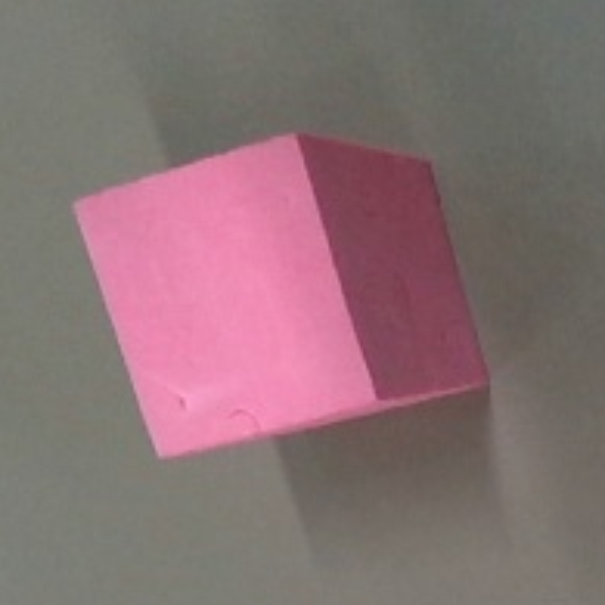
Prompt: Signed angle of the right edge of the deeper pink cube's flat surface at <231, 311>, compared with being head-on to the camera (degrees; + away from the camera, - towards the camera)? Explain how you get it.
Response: Normal (right, down, forward): [-0.52, 0.02, -0.85]
Result: -34

